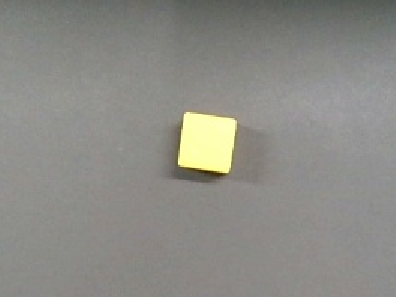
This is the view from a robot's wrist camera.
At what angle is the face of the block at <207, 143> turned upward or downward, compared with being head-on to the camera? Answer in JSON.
{"direction": "up", "degrees": 2}
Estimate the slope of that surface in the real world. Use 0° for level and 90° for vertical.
5°
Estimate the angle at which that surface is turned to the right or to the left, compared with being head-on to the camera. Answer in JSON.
{"direction": "right", "degrees": 2}
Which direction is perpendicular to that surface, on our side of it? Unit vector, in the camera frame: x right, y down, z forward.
(0.03, -0.02, -1.00)
